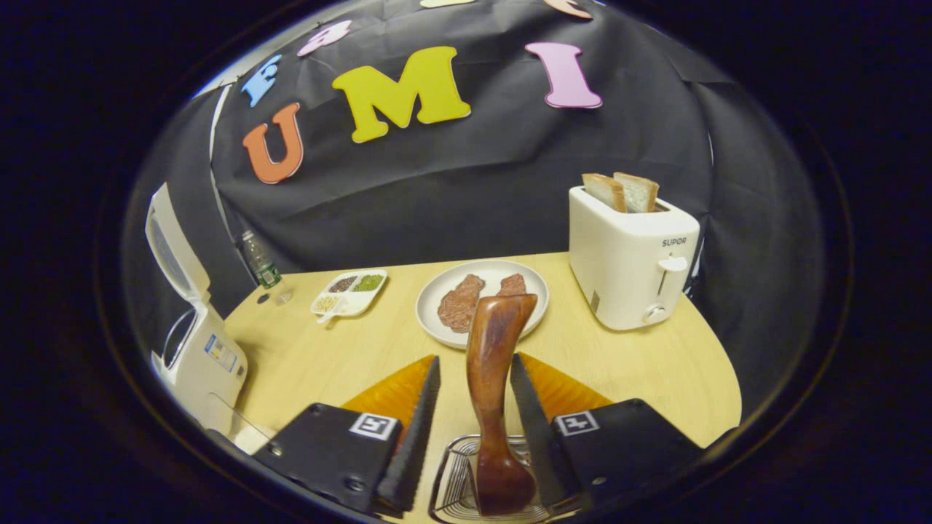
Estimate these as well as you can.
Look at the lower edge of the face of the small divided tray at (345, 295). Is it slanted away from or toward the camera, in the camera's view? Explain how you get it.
Normal (right, down, forward): [-0.15, -0.84, -0.52]
Result: Toward
